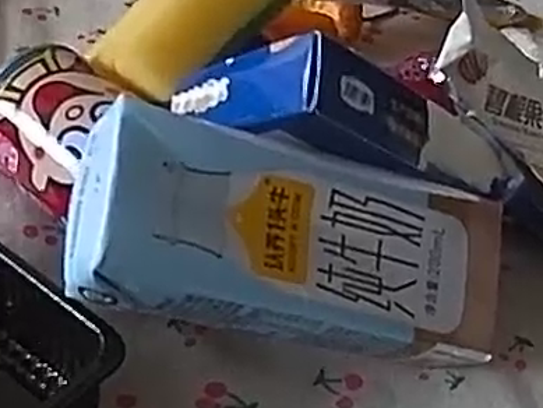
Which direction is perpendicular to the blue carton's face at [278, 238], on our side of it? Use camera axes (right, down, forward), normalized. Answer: (0.43, -0.25, -0.87)
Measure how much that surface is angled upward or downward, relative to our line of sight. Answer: 14° up
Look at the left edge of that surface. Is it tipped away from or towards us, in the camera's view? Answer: towards
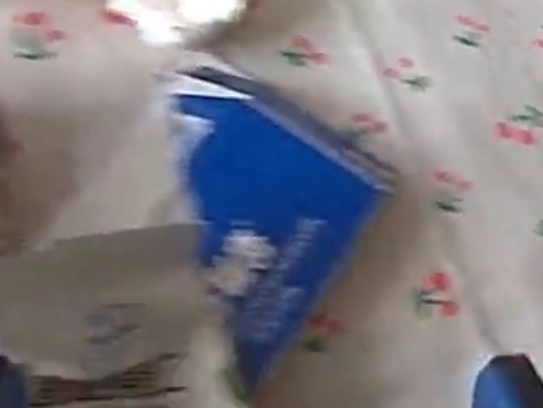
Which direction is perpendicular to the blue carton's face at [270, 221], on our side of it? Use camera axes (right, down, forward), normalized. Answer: (0.19, -0.38, -0.91)
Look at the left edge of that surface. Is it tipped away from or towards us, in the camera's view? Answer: towards
